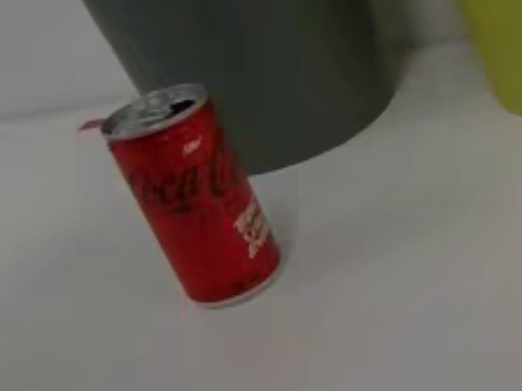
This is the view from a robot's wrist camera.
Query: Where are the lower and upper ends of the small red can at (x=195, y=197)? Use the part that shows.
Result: (x=244, y=297) and (x=145, y=94)
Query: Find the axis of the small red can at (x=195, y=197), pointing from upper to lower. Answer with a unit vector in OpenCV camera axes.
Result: (0.36, 0.84, 0.40)
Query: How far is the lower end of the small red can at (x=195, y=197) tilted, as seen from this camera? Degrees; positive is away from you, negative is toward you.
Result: 23
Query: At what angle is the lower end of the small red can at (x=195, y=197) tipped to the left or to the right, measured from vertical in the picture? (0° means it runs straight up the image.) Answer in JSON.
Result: {"direction": "right", "degrees": 26}
